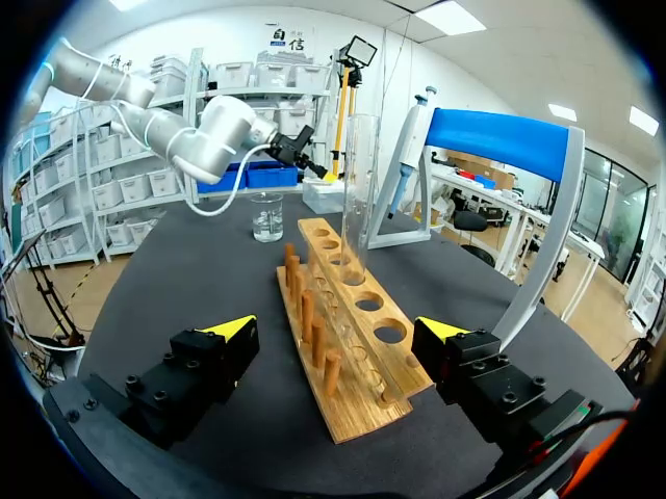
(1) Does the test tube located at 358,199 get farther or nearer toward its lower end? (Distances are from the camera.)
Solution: farther
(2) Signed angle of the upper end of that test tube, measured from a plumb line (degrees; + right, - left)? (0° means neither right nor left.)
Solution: -2
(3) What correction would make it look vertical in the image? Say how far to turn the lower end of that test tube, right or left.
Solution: turn it 4 degrees right
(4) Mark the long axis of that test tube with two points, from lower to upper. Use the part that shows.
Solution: 351,285 and 364,114
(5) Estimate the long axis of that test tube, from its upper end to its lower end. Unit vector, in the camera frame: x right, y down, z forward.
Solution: (-0.03, 0.88, 0.48)
